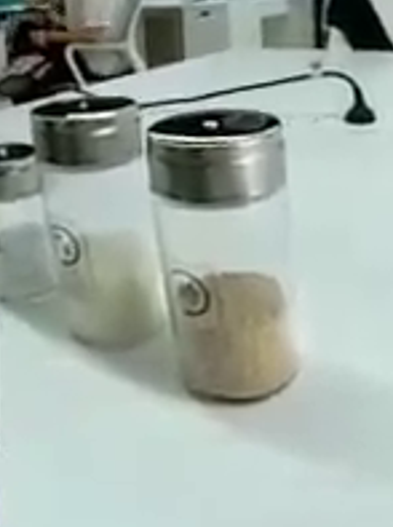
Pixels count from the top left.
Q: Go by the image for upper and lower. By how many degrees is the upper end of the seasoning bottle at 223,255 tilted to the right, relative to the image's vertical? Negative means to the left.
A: -4
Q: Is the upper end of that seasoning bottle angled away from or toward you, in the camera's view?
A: Toward me
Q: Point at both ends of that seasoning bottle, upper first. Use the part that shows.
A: 215,110 and 237,399
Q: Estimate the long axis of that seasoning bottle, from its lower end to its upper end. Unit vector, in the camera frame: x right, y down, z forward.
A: x=-0.07, y=-0.87, z=-0.49
